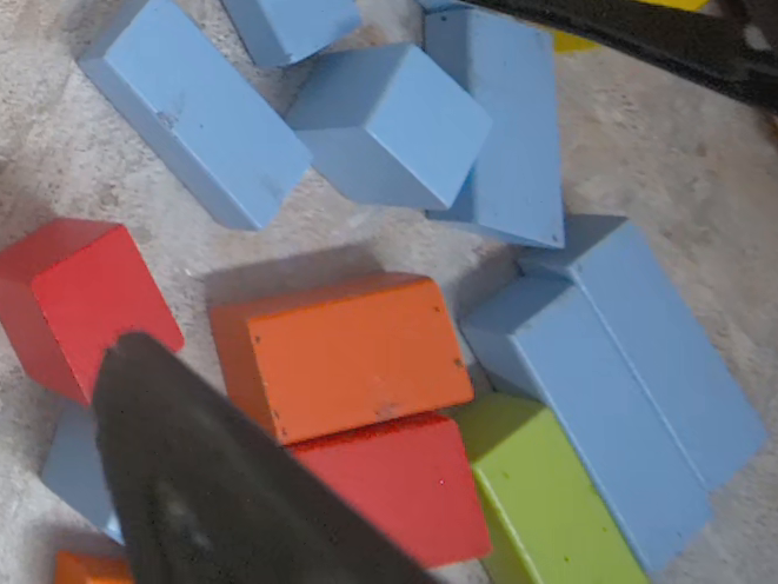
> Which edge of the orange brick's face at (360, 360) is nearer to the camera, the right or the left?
Left.
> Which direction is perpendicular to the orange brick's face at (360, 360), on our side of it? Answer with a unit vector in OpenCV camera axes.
x=0.70, y=0.06, z=-0.71
